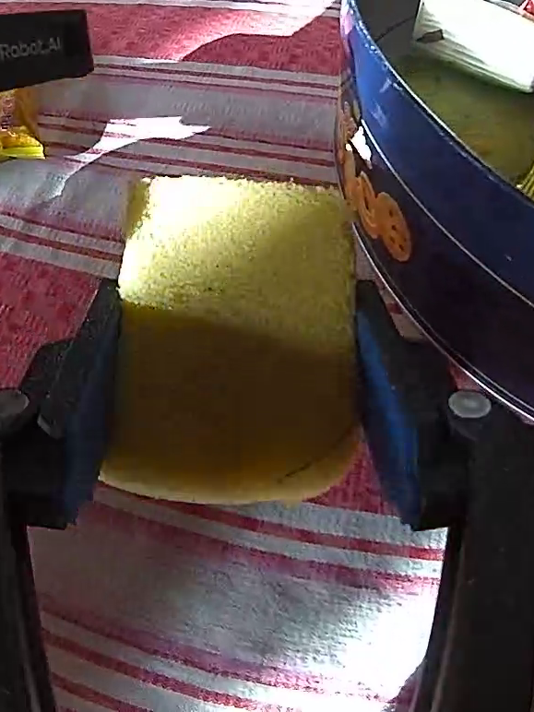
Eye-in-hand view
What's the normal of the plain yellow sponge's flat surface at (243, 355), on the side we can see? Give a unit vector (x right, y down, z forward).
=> x=0.10, y=-0.09, z=-0.99
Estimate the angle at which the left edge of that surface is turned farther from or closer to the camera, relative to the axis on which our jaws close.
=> 2 deg closer
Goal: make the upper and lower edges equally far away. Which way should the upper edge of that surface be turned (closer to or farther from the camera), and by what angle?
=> turn it 5 deg closer to the camera
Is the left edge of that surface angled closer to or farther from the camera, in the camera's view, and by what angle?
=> 3 deg closer
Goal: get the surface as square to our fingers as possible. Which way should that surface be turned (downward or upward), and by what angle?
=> turn it 41 deg down
